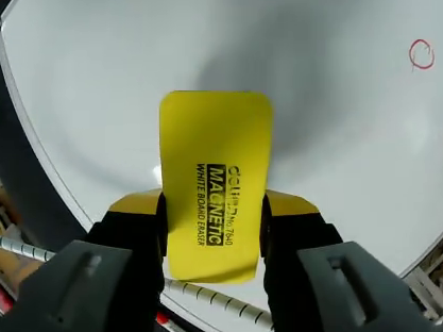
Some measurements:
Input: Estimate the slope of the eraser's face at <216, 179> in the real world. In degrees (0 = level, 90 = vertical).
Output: 6 degrees
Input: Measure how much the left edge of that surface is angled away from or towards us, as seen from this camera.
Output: 2 degrees towards us
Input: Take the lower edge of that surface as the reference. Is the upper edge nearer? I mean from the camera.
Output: yes
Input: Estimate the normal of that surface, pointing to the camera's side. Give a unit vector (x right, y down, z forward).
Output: (0.05, 0.30, -0.95)
